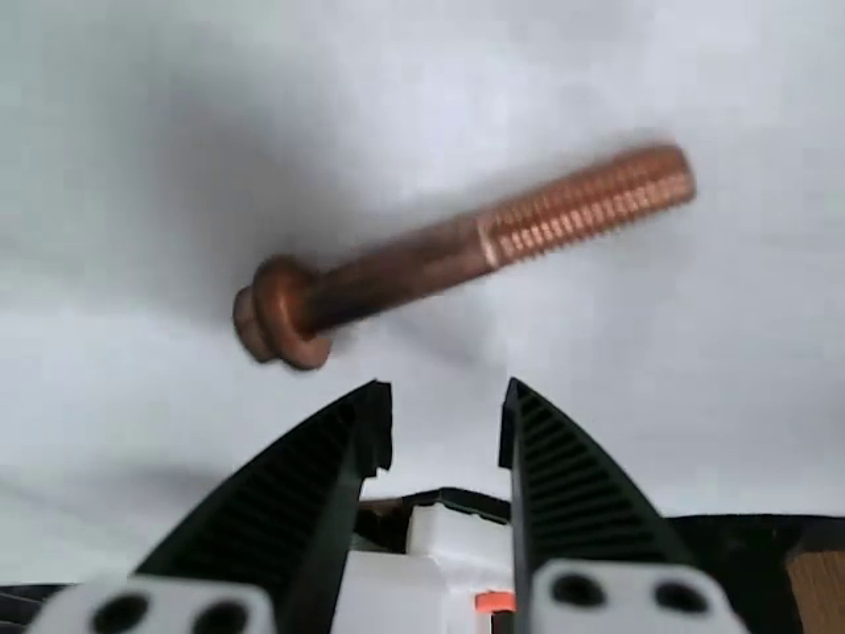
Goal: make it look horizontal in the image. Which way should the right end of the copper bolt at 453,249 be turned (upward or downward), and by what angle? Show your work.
Ends: right 688,159; left 236,332
Result: turn it downward by 21 deg
